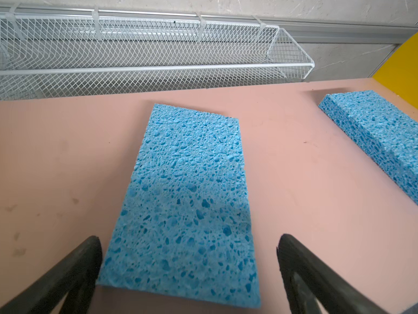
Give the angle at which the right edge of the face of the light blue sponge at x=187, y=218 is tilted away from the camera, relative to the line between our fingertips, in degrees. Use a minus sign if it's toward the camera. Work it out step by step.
Normal (right, down, forward): x=0.20, y=-0.59, z=-0.79
Line between the fingertips: x=0.99, y=-0.01, z=0.11
Result: 6
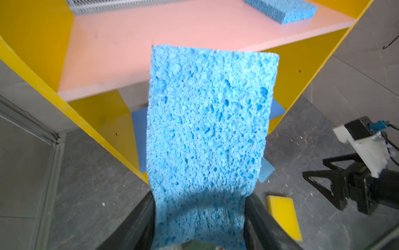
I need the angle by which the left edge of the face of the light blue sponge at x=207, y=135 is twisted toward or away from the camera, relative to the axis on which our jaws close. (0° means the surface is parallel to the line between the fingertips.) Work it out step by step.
Normal (right, down, forward): x=-0.06, y=0.21, z=-0.98
Line between the fingertips: x=1.00, y=0.00, z=0.01
Result: 4° away
